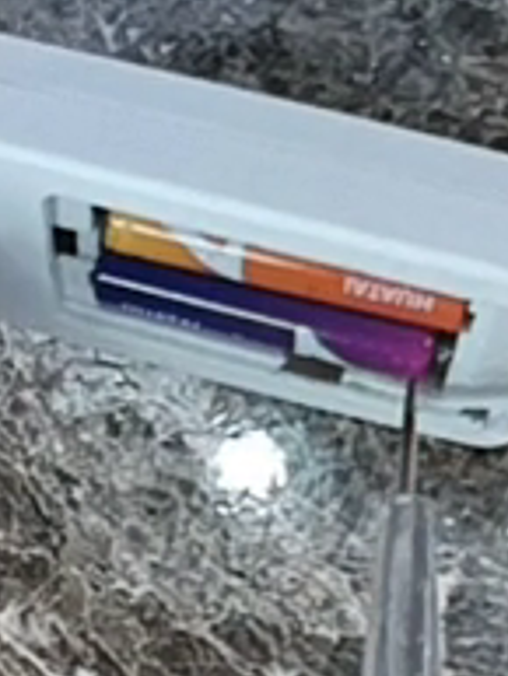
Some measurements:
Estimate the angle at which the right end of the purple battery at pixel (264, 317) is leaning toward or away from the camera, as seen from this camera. 7 degrees toward.
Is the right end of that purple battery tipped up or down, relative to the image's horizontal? Down.
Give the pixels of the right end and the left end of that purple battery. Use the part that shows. (437, 355) and (92, 277)
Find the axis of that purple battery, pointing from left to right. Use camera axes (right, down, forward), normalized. [0.97, 0.22, -0.13]
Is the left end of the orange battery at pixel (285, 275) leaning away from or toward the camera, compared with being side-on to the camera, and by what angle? 5 degrees away.
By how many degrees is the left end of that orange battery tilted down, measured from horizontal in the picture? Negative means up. -14
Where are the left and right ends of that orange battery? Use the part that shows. (104, 230) and (468, 318)
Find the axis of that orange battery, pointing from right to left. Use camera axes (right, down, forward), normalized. [-0.97, -0.24, 0.10]
